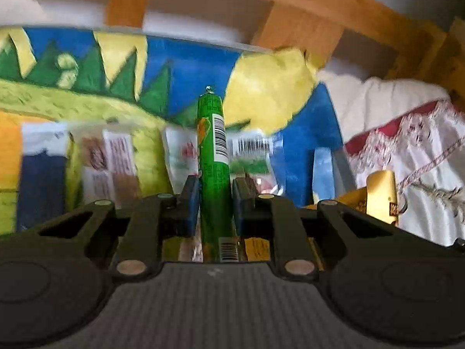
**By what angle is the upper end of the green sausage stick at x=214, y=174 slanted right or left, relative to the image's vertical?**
3 degrees left

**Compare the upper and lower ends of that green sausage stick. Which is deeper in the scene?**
the upper end

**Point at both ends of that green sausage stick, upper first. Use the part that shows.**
x=209, y=86 and x=219, y=261

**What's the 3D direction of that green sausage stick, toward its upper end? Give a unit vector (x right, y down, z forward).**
(-0.08, -0.89, 0.46)

